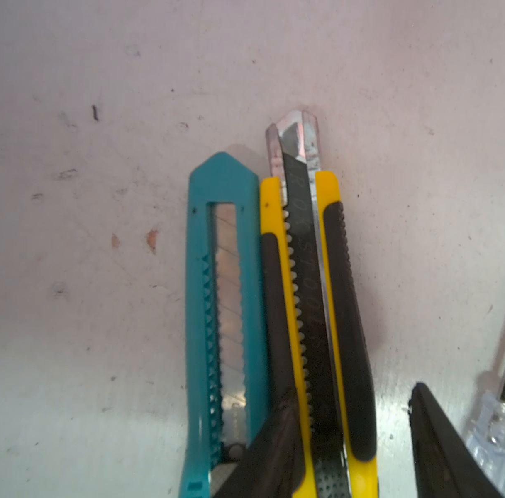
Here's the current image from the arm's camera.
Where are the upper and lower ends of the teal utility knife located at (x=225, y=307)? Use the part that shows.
(x=228, y=153) and (x=222, y=493)
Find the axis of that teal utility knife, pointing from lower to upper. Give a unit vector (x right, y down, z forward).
[0.02, -1.00, -0.05]
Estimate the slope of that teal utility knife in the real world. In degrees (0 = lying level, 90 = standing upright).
1°
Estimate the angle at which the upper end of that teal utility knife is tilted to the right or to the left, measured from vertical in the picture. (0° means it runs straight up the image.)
right by 1°
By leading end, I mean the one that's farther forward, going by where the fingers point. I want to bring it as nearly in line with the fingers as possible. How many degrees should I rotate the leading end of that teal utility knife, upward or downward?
turn it down by 65°
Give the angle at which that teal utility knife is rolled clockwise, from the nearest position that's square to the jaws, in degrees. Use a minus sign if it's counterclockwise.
2
